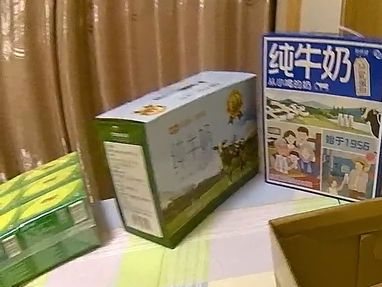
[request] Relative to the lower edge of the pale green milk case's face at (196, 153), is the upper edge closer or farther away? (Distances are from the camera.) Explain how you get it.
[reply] Normal (right, down, forward): (0.74, 0.12, -0.66)
Result: Closer.
